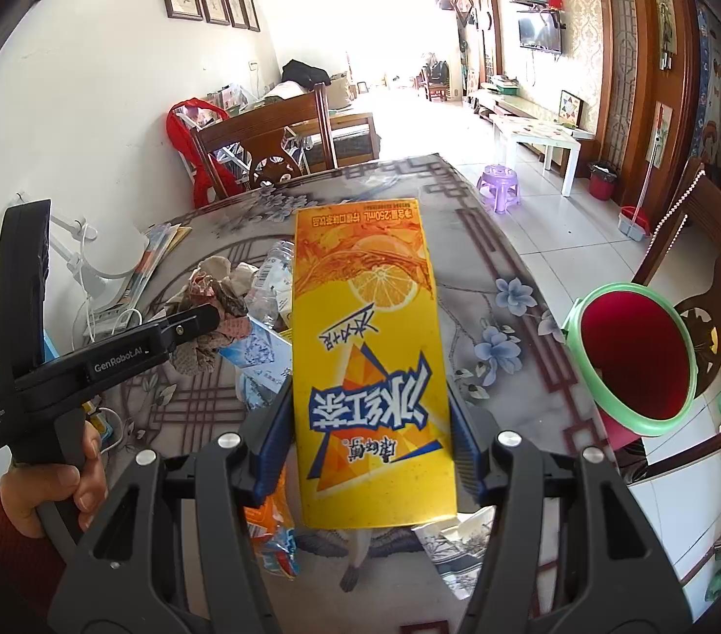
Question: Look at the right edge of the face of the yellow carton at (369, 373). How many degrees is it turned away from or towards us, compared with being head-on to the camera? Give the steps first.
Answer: Normal (right, down, forward): [-0.07, -0.30, -0.95]
Result: towards by 3 degrees

